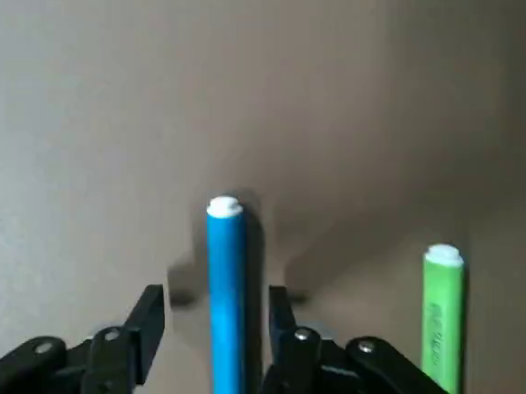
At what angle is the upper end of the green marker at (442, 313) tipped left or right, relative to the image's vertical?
Right by 2 degrees
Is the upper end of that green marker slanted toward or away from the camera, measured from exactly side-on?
Toward
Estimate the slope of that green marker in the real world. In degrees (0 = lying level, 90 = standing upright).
1 degree
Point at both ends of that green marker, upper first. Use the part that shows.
(444, 244) and (440, 390)
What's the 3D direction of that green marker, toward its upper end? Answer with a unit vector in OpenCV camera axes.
[-0.05, -0.97, -0.22]
